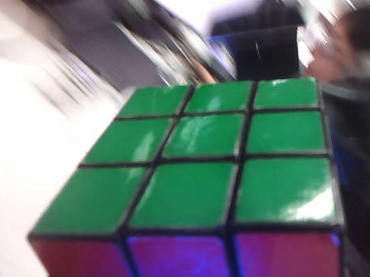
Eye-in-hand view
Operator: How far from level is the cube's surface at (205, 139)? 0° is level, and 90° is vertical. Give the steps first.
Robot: Normal (right, down, forward): [-0.23, -0.81, -0.54]
Up: [0.62, -0.68, -0.39]
Result: 52°
